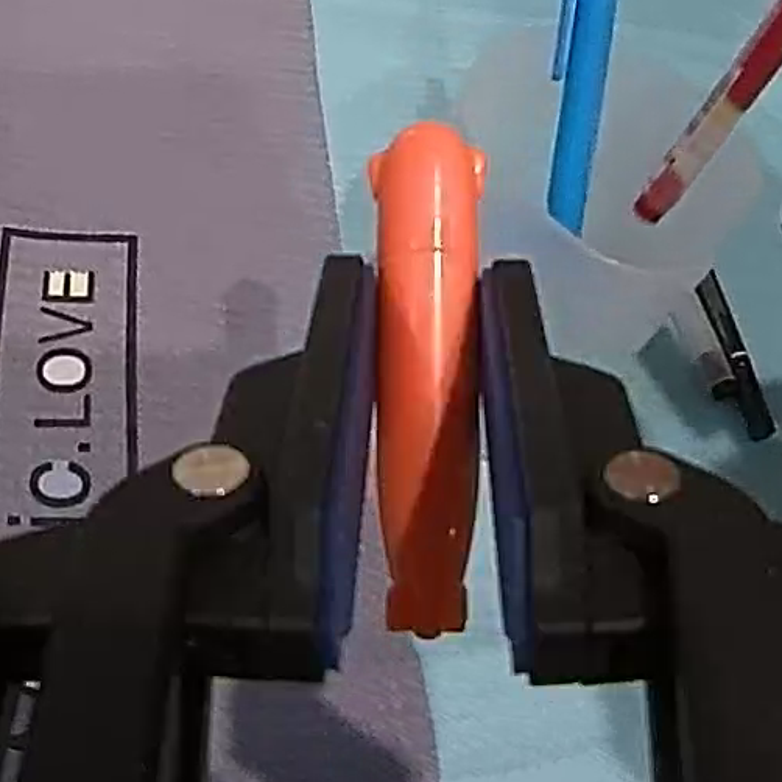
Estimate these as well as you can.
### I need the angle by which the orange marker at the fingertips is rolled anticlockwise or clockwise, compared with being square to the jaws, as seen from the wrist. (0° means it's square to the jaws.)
0 degrees

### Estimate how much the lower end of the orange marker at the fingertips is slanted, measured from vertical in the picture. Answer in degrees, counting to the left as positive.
0

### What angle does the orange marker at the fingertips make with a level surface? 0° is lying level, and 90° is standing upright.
21 degrees

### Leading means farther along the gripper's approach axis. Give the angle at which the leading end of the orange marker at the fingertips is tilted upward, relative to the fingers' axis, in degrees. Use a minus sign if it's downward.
47

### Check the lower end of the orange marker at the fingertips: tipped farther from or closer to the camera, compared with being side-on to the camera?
closer

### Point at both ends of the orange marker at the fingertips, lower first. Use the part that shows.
(427, 634) and (426, 122)

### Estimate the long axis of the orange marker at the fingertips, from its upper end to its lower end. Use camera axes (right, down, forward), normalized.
x=-0.01, y=0.99, z=-0.13

